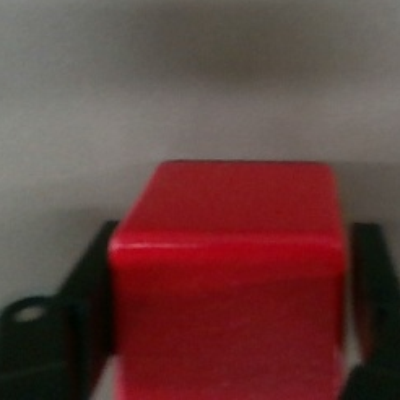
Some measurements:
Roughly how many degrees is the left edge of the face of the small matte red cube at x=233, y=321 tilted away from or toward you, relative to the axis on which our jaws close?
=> 2 deg toward me
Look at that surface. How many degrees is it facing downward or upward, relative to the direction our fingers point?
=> 2 deg downward
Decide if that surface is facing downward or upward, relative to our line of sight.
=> downward
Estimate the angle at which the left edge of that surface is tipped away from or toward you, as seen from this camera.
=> 3 deg away from me
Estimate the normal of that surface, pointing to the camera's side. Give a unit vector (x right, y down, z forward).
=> [-0.09, 0.40, -0.91]
